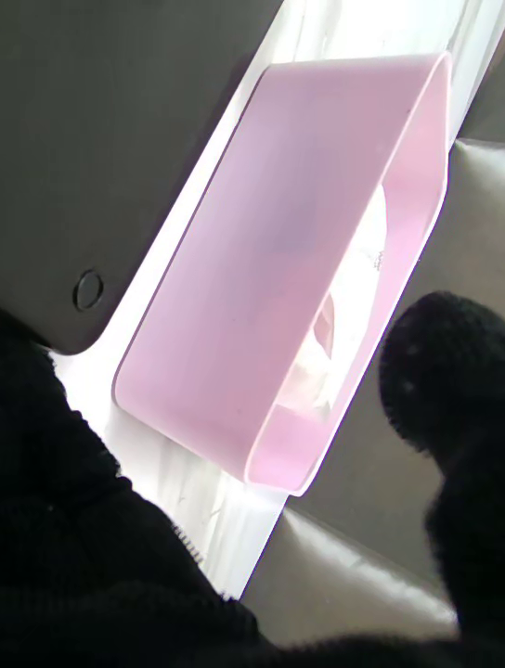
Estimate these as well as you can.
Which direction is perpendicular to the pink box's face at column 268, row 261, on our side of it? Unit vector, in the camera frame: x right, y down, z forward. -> x=-0.29, y=-0.27, z=-0.92
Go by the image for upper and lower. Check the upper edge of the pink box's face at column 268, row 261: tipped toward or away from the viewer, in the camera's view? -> Away
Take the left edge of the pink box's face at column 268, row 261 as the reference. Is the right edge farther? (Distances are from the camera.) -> No
